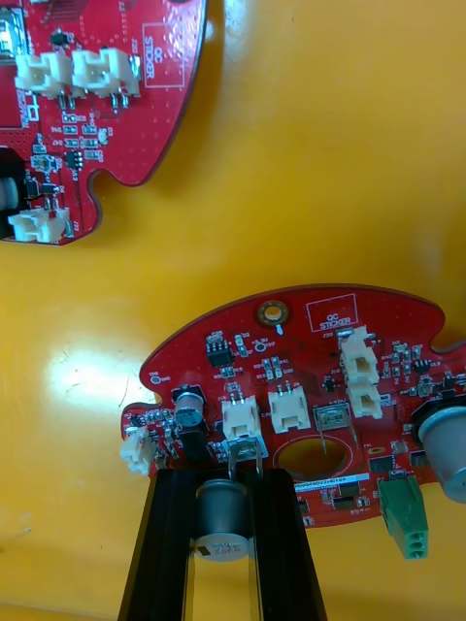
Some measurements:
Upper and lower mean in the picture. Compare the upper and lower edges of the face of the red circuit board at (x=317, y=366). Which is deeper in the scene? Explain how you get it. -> Normal (right, down, forward): x=-0.05, y=0.58, z=-0.81
Result: Lower
